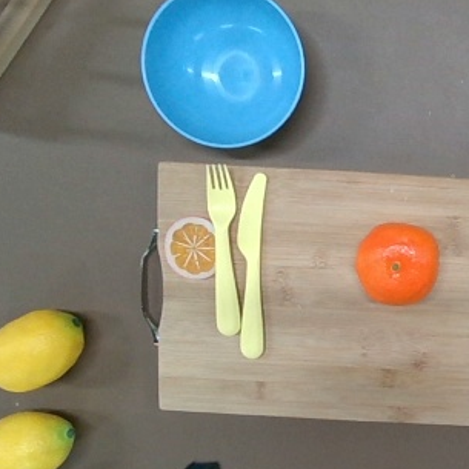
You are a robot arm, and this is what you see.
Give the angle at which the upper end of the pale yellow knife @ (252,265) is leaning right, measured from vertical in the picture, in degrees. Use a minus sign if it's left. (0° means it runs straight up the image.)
0
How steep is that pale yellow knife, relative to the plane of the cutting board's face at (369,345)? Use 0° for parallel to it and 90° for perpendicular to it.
1°
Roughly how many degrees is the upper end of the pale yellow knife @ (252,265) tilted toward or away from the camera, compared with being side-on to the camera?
toward the camera by 9°
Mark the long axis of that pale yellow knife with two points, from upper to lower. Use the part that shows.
(252,173) and (253,357)
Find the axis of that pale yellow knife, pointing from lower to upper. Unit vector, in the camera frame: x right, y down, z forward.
x=0.00, y=-1.00, z=-0.10
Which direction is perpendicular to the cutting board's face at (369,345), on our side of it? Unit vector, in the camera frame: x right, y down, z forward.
x=-0.29, y=0.11, z=-0.95
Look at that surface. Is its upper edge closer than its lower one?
yes
